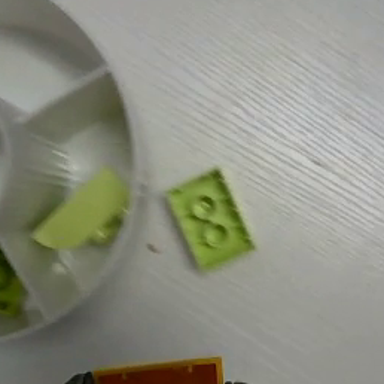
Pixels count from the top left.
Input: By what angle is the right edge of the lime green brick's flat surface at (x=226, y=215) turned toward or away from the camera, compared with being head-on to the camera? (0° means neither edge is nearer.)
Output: toward the camera by 4°
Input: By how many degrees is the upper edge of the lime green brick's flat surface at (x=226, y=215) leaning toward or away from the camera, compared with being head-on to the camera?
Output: toward the camera by 2°
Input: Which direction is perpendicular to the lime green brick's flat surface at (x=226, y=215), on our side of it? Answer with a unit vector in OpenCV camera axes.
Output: (-0.12, -0.01, -0.99)
